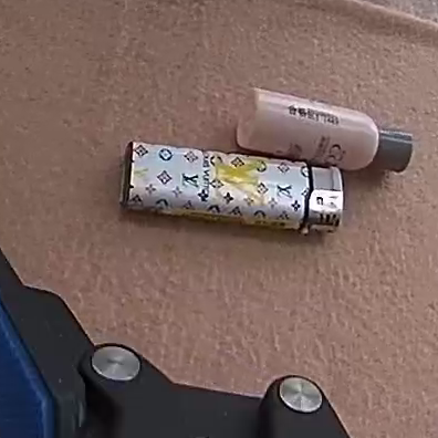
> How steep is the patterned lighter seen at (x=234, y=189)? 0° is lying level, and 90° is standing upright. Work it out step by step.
Ends: right (x=344, y=206); left (x=122, y=171)
Axis, left to right (right, down, forward): x=0.94, y=0.17, z=0.30
Up: x=0.34, y=-0.37, z=-0.87
Result: 0°
